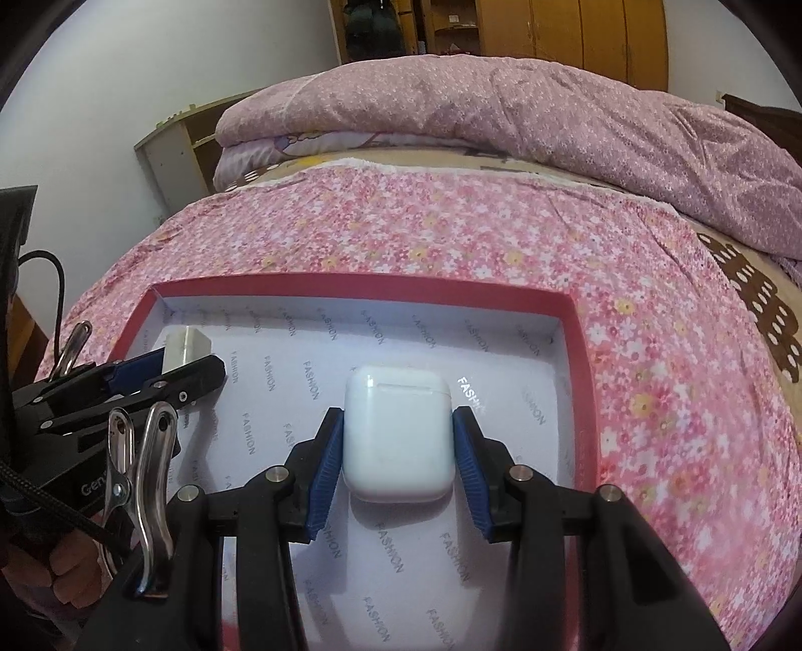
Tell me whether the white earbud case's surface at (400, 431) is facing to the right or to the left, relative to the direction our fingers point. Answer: to the right
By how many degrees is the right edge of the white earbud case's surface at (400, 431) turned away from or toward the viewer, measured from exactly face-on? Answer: away from the viewer by 7°
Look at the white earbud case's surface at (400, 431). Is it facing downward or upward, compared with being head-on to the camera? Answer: upward
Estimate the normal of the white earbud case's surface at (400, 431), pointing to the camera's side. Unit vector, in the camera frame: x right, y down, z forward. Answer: (0.13, -0.47, -0.87)
